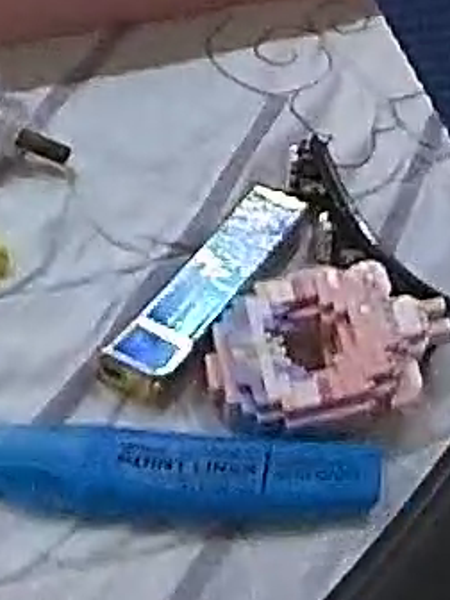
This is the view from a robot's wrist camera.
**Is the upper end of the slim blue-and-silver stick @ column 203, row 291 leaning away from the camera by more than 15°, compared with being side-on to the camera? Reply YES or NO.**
YES

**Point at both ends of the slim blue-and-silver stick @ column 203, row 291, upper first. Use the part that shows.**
column 284, row 190 and column 116, row 387

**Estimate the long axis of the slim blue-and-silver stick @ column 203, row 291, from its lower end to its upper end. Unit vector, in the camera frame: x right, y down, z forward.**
[0.49, -0.68, 0.55]

